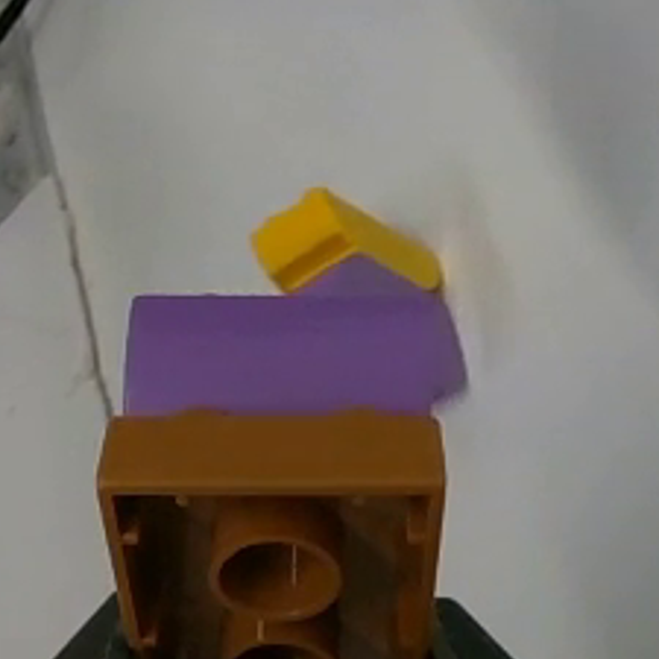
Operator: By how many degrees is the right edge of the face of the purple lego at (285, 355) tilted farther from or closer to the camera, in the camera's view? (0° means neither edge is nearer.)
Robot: 3 degrees closer to the camera
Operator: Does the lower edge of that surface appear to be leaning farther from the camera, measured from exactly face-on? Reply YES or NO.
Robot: NO
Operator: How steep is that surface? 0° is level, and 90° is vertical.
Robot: 39 degrees
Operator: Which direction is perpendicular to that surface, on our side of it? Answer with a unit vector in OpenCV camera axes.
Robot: [-0.02, -0.54, -0.84]
